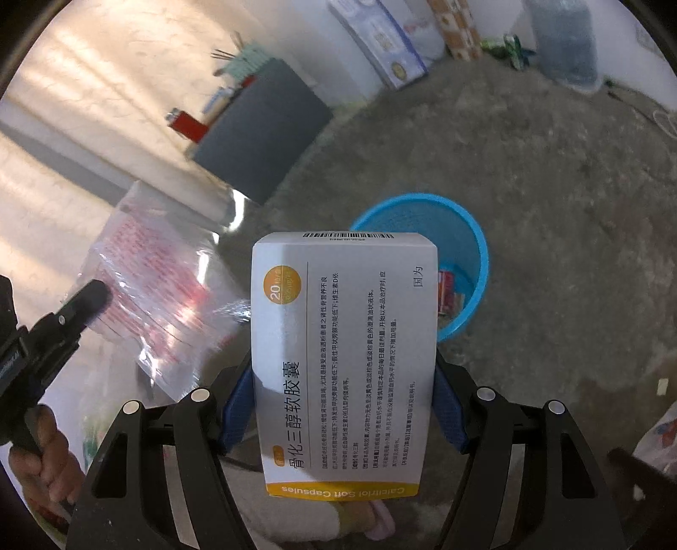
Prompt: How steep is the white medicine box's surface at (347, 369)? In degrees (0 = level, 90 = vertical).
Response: 40°

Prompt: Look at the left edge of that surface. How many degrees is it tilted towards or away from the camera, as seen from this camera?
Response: towards by 3°

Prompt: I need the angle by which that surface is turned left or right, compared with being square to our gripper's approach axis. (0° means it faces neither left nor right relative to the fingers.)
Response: right by 2°

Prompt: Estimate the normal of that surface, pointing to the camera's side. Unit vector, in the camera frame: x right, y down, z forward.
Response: x=0.02, y=-0.06, z=-1.00

